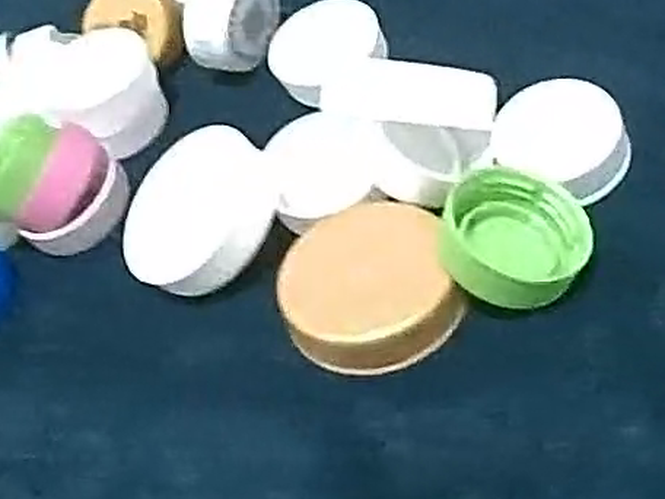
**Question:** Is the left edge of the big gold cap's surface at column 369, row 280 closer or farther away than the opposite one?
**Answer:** farther away

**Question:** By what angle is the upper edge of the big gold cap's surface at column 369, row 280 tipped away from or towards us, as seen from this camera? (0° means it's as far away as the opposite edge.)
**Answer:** 36° away

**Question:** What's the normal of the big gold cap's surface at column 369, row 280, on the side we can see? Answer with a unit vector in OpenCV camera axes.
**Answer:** [-0.27, -0.60, -0.76]

